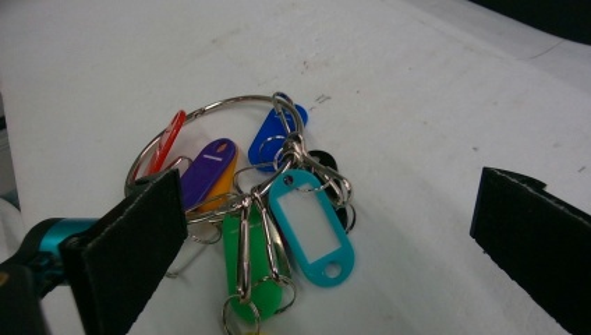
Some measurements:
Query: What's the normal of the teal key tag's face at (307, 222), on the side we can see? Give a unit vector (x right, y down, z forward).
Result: [0.03, -0.25, -0.97]
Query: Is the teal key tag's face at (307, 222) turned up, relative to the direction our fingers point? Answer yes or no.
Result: yes
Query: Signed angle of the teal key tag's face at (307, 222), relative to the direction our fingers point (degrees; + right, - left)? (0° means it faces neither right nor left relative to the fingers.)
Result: 1
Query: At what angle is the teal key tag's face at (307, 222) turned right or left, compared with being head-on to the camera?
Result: 4° right
